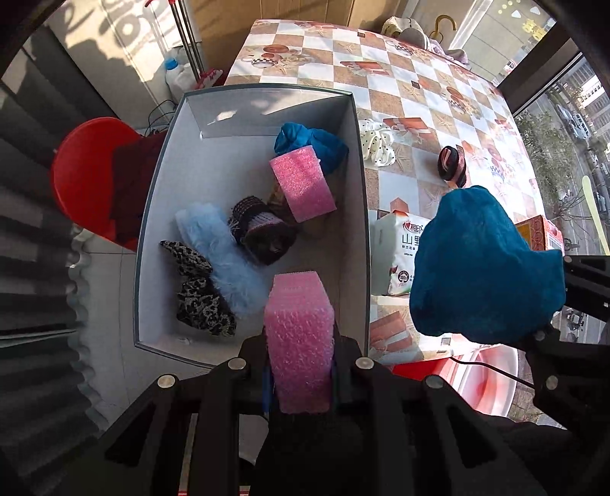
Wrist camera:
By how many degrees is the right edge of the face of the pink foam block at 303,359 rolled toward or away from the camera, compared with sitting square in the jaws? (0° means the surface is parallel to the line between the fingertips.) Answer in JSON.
{"direction": "away", "degrees": 2}
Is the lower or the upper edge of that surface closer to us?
Upper.
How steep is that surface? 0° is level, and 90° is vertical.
16°.
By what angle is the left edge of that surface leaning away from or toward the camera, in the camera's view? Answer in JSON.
{"direction": "toward", "degrees": 4}
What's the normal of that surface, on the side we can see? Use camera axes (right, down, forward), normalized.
[0.06, 0.08, -0.99]
